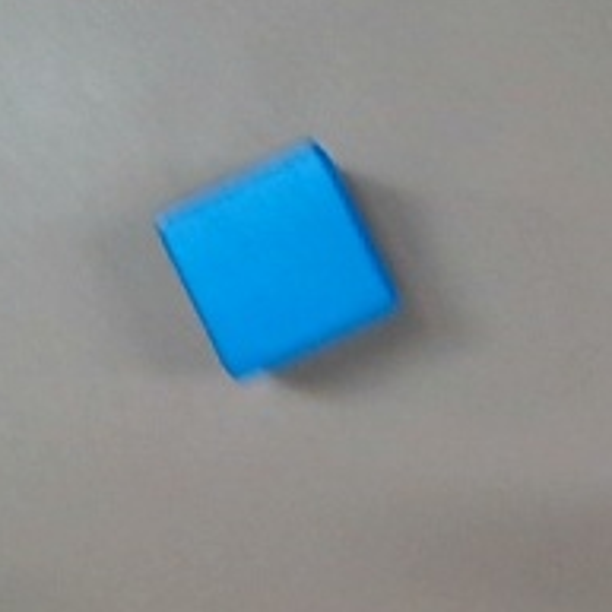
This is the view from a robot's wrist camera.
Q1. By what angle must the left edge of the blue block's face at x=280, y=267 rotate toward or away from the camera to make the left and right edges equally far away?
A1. Turn it toward the camera by 7°

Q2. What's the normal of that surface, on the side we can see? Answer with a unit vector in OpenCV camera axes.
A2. (-0.10, 0.01, -1.00)

